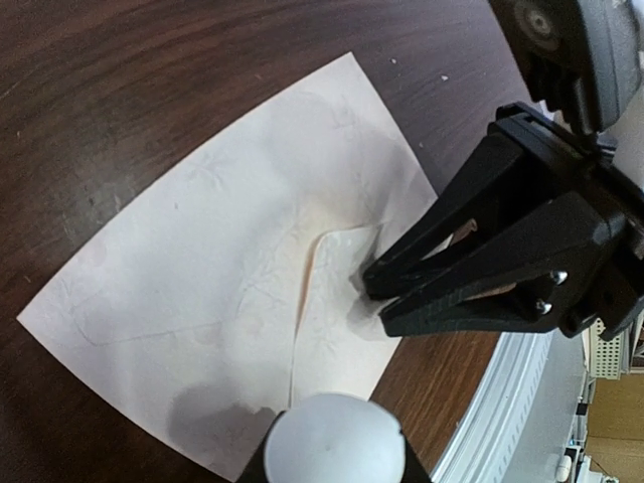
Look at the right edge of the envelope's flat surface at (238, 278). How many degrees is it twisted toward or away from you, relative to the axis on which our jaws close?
41 degrees away

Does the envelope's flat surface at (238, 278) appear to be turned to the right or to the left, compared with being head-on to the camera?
right

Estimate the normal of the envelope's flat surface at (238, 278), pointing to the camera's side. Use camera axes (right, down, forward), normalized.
(0.64, -0.11, -0.76)

